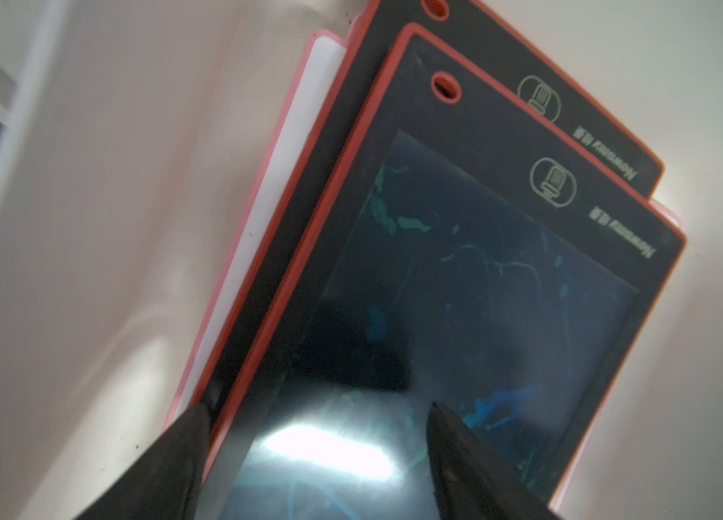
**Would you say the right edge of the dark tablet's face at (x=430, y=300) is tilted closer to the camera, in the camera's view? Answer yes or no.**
no

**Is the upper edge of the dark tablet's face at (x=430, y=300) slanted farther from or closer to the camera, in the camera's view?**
closer

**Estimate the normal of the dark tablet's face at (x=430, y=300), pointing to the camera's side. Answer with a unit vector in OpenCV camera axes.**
[0.36, 0.14, -0.92]

